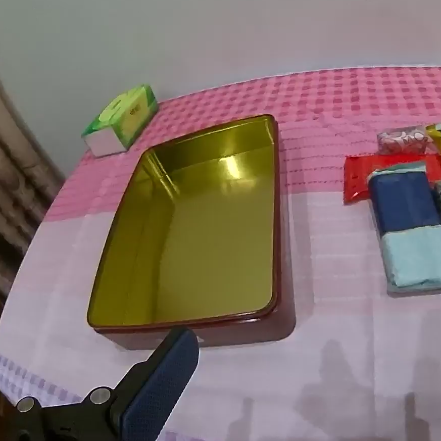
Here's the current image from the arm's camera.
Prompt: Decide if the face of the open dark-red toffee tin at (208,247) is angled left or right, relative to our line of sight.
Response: Left.

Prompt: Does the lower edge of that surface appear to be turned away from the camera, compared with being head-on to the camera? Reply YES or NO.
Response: NO

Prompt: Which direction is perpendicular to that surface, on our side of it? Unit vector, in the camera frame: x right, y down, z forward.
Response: [-0.39, -0.60, -0.70]

